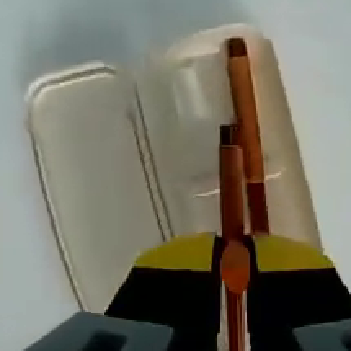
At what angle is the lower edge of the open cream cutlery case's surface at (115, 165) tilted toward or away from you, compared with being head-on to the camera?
Away from me by 4°.
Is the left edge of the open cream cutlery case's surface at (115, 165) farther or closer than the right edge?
Farther.
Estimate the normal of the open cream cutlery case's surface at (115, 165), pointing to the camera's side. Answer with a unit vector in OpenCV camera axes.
[-0.09, 0.09, -0.99]
